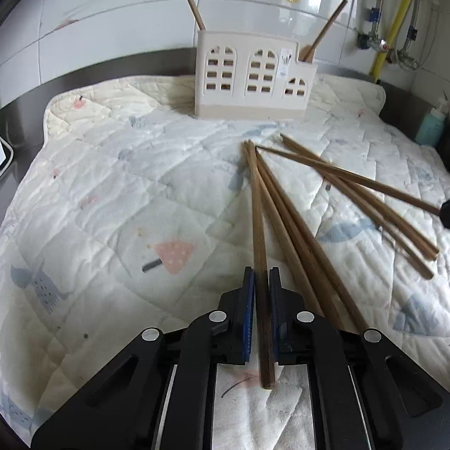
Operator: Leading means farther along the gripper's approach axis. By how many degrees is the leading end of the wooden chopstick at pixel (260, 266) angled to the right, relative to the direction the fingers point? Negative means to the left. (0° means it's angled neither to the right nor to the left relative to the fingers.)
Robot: -4
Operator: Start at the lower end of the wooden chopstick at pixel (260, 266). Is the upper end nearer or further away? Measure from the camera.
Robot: further away
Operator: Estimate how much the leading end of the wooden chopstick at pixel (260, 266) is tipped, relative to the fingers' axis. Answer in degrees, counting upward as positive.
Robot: 31
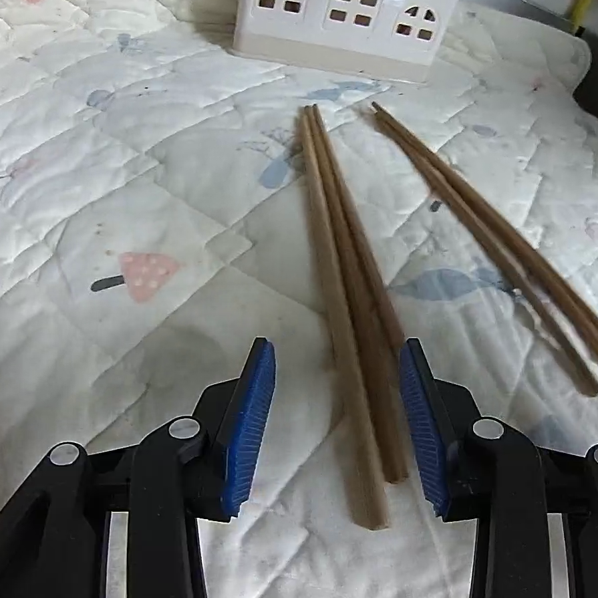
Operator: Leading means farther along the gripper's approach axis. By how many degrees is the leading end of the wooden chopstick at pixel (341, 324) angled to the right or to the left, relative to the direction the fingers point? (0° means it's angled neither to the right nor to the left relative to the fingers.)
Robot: 11° left
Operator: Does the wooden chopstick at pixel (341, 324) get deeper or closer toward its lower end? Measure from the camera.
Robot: closer
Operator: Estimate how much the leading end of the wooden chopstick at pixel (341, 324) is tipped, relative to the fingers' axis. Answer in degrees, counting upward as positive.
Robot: 34
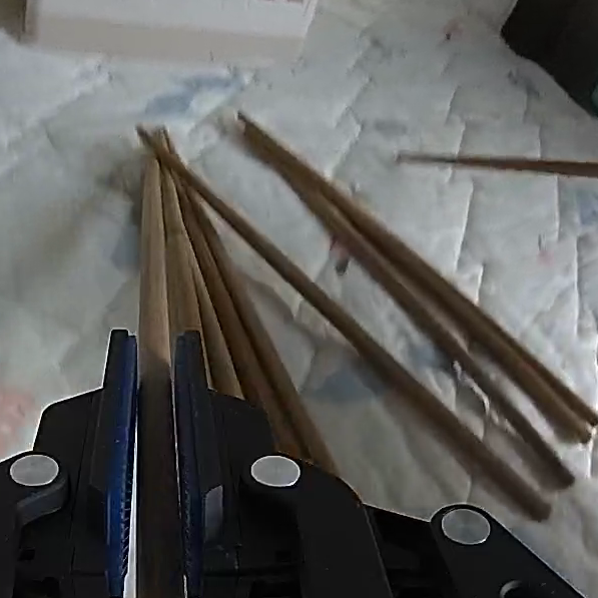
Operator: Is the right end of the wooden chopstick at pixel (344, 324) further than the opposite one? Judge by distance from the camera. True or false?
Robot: false
